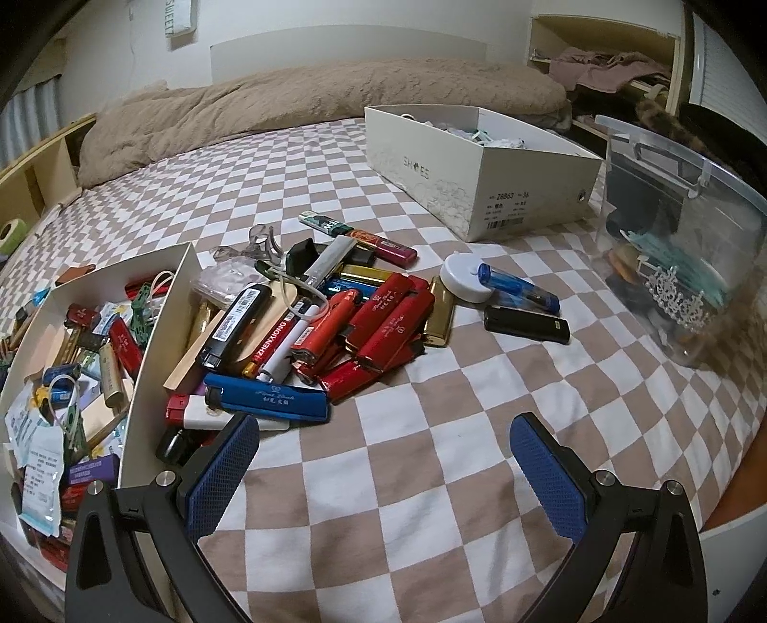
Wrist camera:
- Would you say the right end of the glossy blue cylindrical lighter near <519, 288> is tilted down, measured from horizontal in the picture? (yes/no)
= yes
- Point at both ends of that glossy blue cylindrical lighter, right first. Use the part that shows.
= <560, 307> and <477, 271>
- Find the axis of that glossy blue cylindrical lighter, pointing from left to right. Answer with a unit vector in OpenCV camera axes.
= [0.95, 0.32, 0.00]
